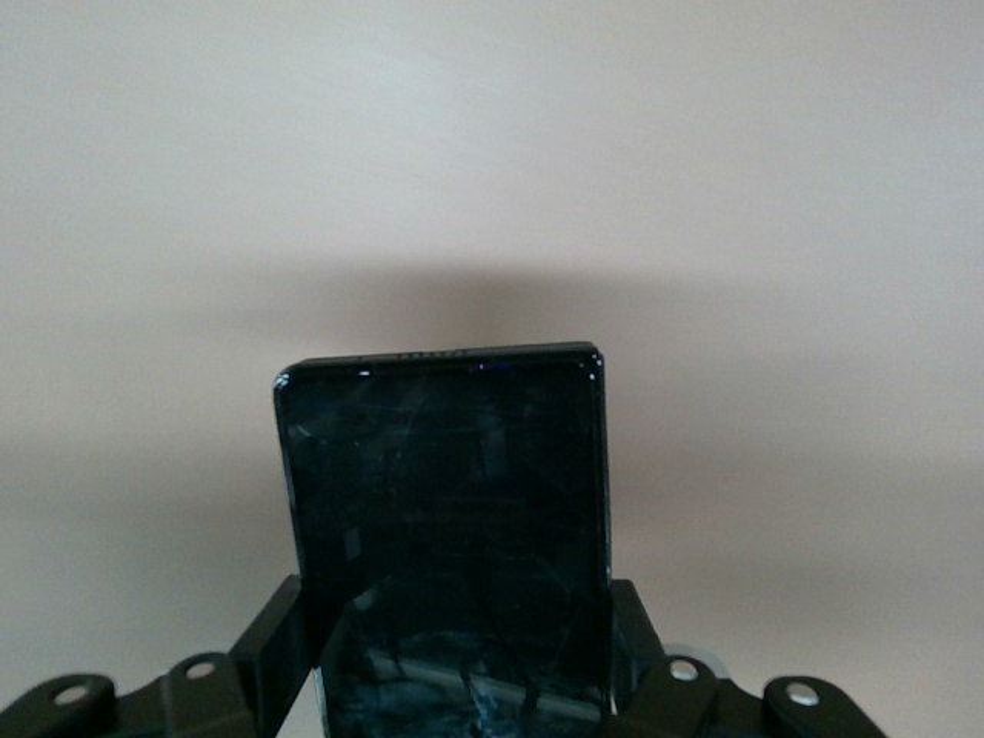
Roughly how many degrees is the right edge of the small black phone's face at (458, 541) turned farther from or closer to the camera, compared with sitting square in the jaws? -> Closer by 4 deg
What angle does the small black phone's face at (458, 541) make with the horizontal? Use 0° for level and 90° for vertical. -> 11 deg
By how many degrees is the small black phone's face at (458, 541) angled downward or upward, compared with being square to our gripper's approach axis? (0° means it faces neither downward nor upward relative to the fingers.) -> Down by 5 deg
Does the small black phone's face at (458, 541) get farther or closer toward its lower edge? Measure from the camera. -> Farther
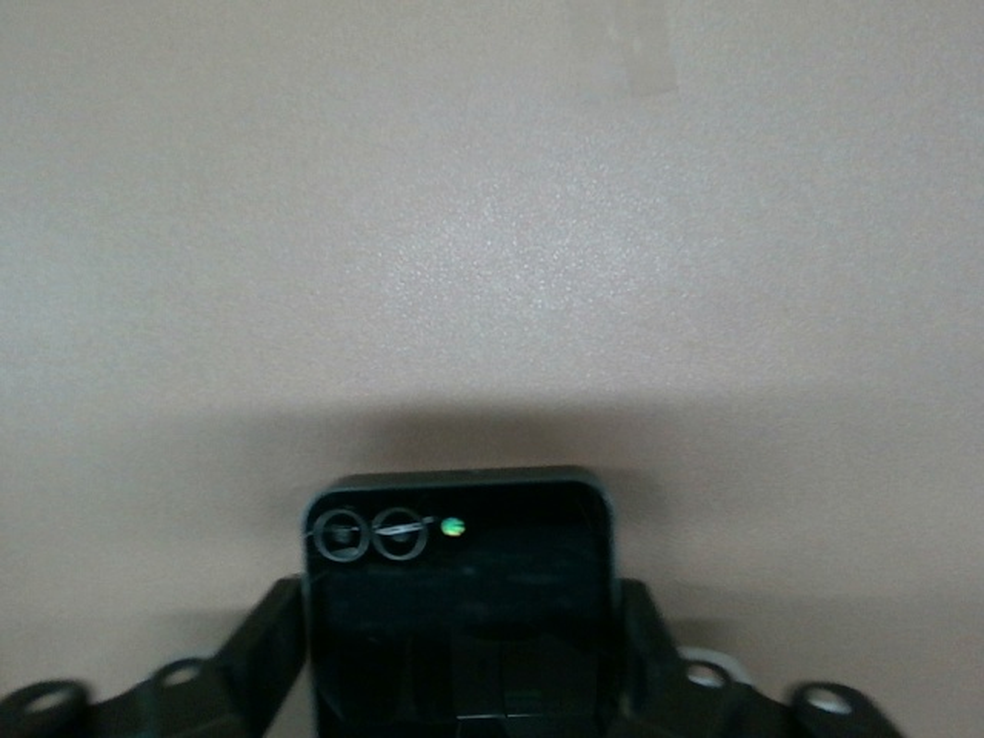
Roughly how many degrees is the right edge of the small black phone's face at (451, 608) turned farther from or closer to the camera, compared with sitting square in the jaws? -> Closer by 2 deg
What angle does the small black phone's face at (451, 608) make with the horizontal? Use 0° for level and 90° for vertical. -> 2 deg
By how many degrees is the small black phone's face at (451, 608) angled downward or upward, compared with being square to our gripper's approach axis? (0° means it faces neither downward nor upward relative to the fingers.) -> Up by 5 deg
